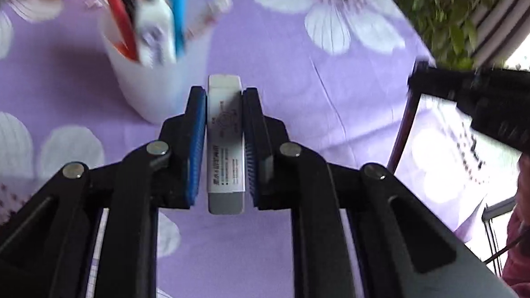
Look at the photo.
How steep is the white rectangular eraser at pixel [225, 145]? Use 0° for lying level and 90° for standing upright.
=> 17 degrees.
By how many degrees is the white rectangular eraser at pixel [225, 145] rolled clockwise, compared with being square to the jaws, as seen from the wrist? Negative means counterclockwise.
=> -3
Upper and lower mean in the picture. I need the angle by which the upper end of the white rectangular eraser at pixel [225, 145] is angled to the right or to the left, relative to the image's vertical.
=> Left by 2 degrees.
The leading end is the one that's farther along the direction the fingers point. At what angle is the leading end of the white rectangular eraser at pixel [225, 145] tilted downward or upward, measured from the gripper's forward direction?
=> Up by 49 degrees.
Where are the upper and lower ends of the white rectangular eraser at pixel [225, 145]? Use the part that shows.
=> [222, 74] and [228, 214]
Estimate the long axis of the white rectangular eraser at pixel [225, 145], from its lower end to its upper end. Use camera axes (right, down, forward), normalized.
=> x=-0.07, y=-1.00, z=-0.01
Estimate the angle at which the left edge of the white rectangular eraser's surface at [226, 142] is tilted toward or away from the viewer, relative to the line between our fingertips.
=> Toward by 2 degrees.
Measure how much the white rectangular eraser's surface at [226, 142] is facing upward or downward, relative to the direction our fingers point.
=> Up by 41 degrees.
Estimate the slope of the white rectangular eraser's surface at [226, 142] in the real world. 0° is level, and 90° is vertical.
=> 17 degrees.
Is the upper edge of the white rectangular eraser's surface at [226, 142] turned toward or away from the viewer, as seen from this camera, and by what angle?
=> Away by 2 degrees.
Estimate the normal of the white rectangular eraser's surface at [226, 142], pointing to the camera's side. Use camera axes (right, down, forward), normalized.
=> x=0.18, y=-0.01, z=-0.98
